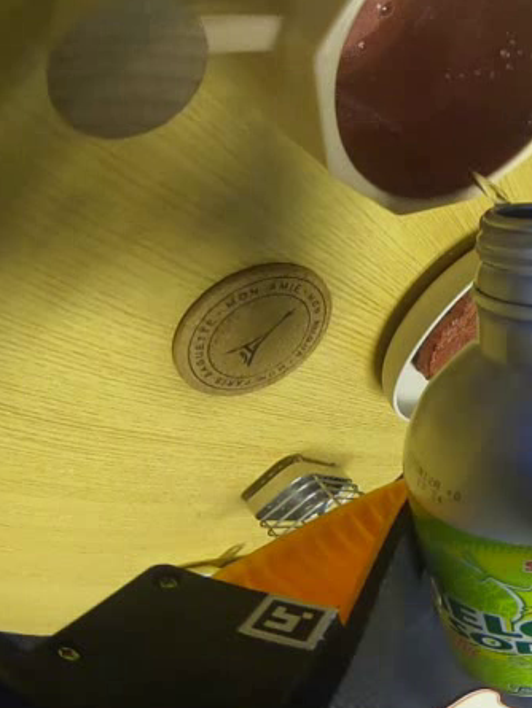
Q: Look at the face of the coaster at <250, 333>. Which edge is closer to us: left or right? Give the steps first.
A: Normal (right, down, forward): (0.49, 0.60, -0.63)
Result: left
